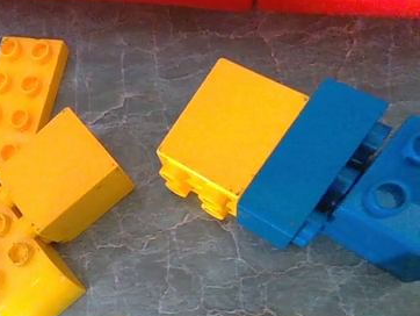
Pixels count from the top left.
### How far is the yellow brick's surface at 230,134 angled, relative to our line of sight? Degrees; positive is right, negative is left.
-1

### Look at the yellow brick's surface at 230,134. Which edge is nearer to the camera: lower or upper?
the lower edge

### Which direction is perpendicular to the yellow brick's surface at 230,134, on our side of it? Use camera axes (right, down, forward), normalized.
x=-0.04, y=-0.30, z=-0.95

